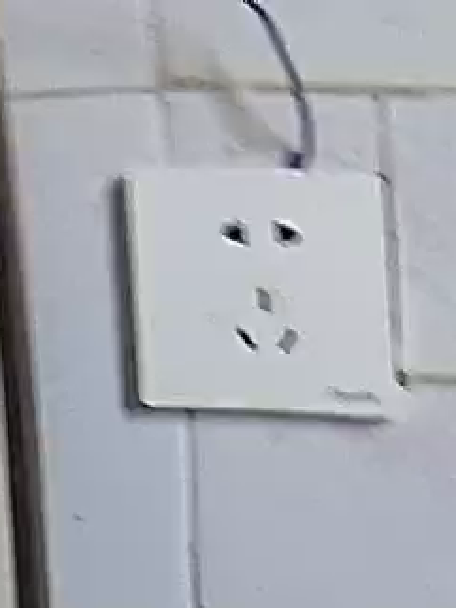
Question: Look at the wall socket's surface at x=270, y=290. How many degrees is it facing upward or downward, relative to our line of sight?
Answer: 11 degrees up

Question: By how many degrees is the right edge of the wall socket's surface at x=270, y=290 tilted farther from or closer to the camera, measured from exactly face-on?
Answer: 3 degrees closer

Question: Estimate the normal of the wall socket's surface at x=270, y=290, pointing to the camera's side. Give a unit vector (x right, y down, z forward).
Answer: [-0.08, -0.19, -0.98]

